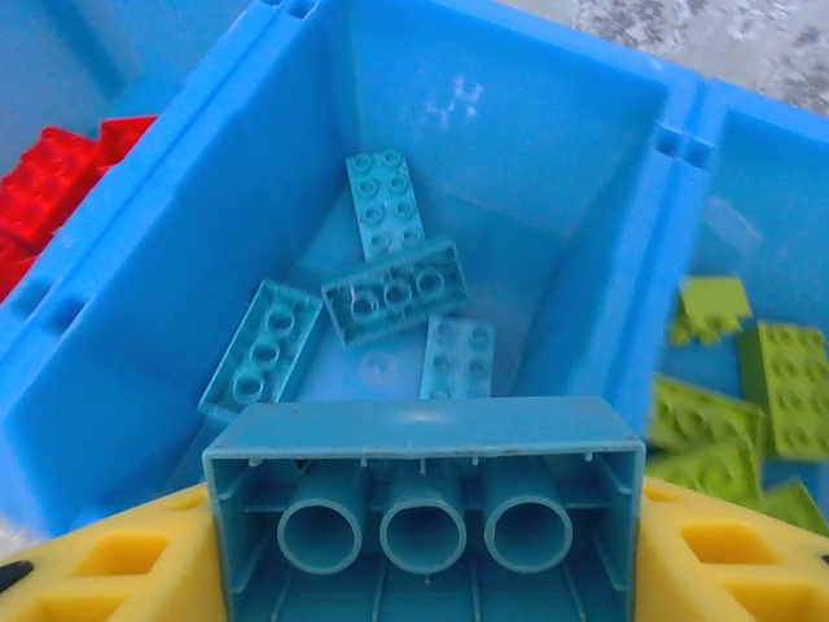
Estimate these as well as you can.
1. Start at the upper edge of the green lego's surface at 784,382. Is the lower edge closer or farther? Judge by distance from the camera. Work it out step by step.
Normal (right, down, forward): x=0.00, y=-0.38, z=-0.93
Result: closer
